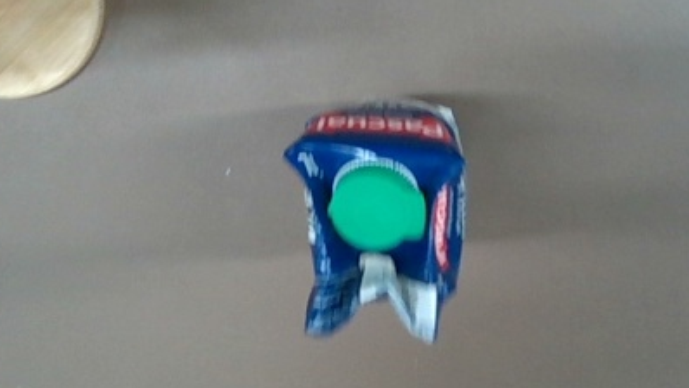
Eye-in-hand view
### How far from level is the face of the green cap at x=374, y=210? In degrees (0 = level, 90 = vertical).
3 deg

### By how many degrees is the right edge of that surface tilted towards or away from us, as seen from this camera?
Towards by 4 deg

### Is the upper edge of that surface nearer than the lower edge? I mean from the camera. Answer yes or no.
Yes

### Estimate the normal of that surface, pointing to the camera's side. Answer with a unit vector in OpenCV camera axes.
[-0.10, 0.29, -0.95]

